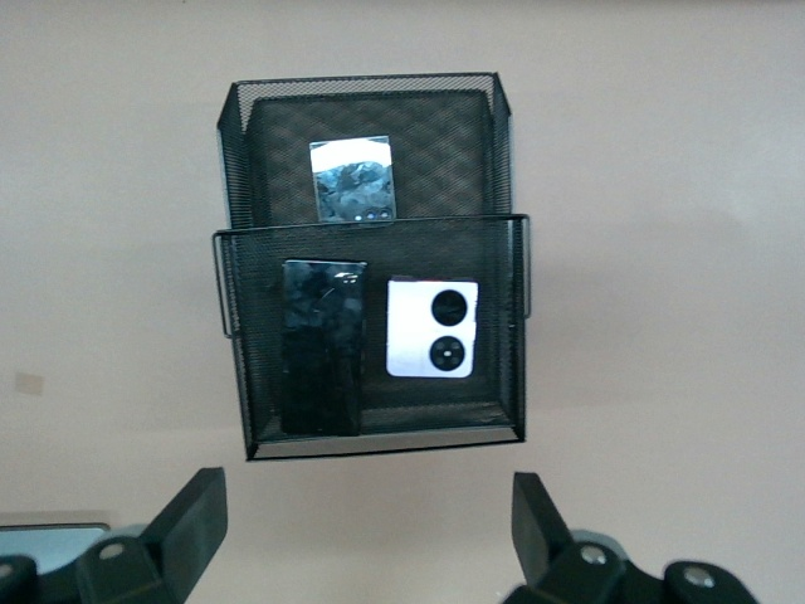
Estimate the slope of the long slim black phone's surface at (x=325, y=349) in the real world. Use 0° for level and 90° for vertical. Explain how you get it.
Normal (right, down, forward): [0.00, 0.19, -0.98]
Up: [0.05, 0.17, -0.98]
Result: 3°
